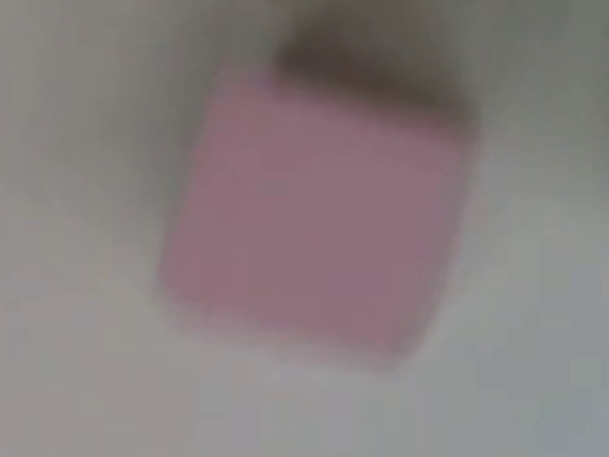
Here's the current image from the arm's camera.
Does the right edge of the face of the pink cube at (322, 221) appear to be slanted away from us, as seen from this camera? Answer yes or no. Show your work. Normal (right, down, forward): [-0.20, 0.07, -0.98]
Result: No
